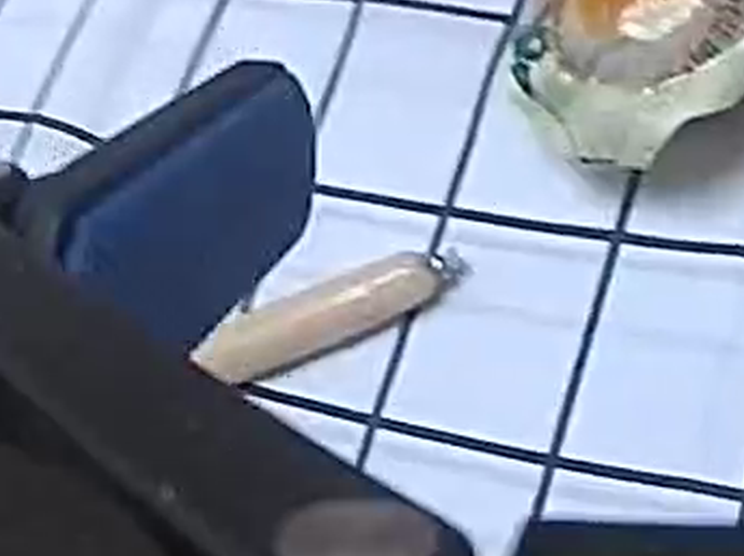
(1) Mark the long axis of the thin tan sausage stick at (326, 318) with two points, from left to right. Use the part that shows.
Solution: (198, 371) and (454, 264)
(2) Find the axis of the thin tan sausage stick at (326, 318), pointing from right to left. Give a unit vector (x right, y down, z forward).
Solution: (-0.88, 0.40, 0.25)
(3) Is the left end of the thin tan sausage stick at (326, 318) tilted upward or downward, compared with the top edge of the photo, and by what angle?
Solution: downward by 23°
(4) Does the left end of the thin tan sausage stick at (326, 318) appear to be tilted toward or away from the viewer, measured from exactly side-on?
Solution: away from the viewer
